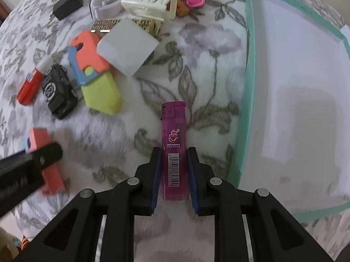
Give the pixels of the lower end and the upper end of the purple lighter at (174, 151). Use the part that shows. (175, 200) and (172, 101)
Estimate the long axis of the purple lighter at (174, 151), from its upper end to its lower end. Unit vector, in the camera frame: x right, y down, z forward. (0.04, 0.98, -0.17)
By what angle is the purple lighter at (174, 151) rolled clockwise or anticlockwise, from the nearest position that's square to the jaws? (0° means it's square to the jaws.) 2° anticlockwise
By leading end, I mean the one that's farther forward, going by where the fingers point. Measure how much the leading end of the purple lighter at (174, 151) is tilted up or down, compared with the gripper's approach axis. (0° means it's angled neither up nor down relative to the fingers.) 58° up
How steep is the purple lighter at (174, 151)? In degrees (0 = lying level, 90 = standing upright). 3°
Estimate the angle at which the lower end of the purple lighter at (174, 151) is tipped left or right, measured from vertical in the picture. 2° right
